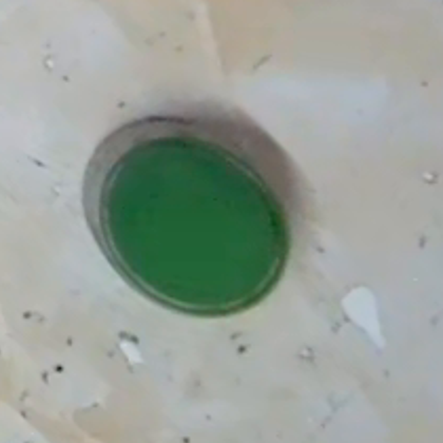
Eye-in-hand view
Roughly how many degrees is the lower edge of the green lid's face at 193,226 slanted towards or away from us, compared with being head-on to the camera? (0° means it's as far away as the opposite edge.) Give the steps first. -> Normal (right, down, forward): [0.17, 0.15, -0.97]
Result: 9 degrees away
